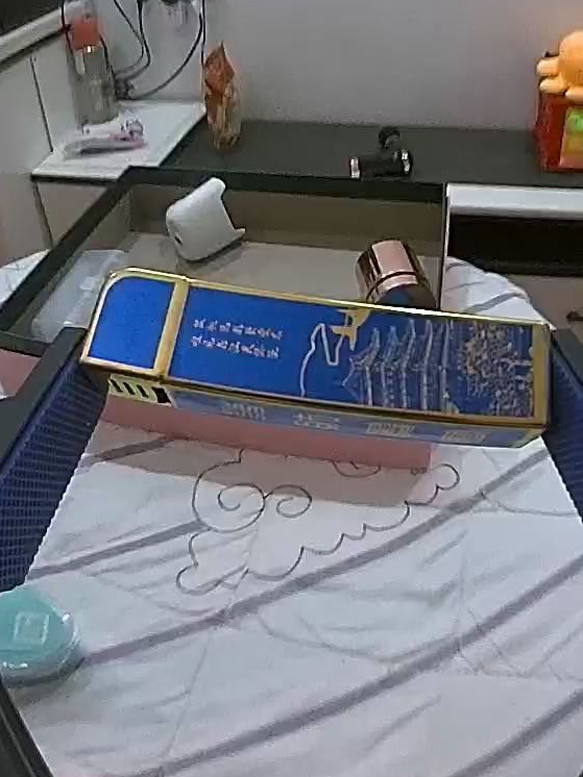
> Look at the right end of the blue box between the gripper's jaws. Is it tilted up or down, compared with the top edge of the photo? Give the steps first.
Ends: right x=549, y=391; left x=88, y=323
Result: down
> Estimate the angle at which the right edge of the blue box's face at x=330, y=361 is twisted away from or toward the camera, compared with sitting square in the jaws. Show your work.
Normal (right, down, forward): x=-0.02, y=-0.28, z=-0.96
Line between the fingertips: x=1.00, y=0.01, z=-0.03
Result: 0°
